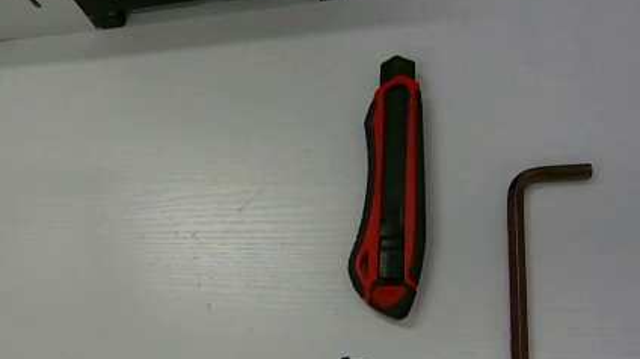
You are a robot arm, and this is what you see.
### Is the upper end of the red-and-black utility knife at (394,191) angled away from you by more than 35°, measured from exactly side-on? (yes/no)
No.

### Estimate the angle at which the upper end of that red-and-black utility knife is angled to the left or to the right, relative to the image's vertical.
4° right.

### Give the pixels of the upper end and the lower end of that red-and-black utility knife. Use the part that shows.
(403,56) and (384,317)

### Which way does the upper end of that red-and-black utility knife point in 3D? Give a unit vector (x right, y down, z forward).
(0.07, -0.92, 0.37)

